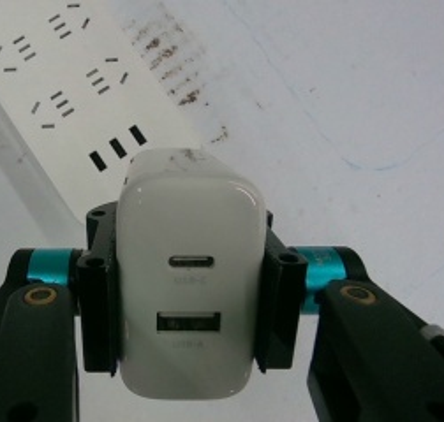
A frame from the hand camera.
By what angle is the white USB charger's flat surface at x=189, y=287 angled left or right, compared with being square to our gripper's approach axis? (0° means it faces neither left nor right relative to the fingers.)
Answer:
Left by 1°
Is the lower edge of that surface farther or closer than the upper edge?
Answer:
Farther
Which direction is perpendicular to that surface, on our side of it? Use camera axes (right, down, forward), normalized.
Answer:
x=0.20, y=0.23, z=-0.95
